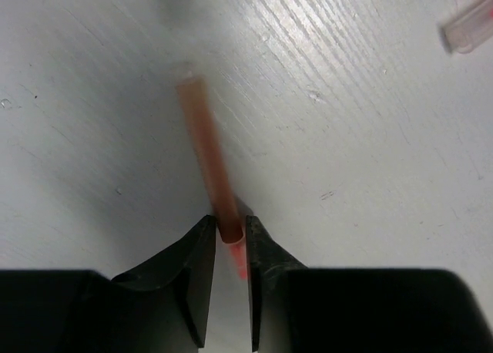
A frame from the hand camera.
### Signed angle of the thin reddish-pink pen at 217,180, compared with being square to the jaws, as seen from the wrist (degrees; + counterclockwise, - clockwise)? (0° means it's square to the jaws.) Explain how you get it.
Ends: upper 188,79; lower 245,278
Axis, lower to upper (right, down, forward): (-0.21, -0.88, -0.43)
Fingers: (0.00, -0.75, 0.66)
Result: 13

